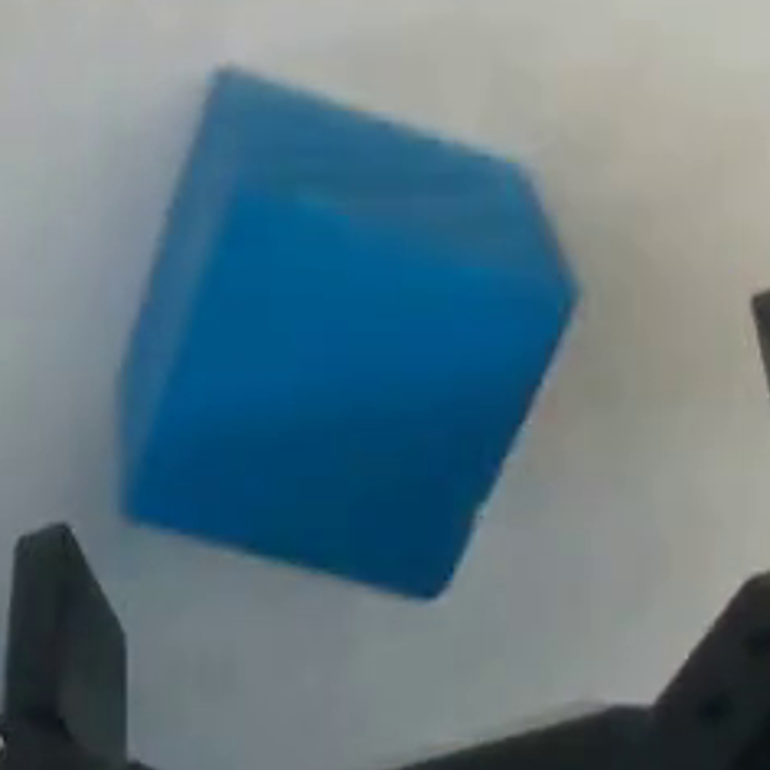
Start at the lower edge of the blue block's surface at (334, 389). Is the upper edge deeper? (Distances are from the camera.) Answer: no
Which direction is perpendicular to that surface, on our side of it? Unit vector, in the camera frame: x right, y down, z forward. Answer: x=0.10, y=0.37, z=-0.92
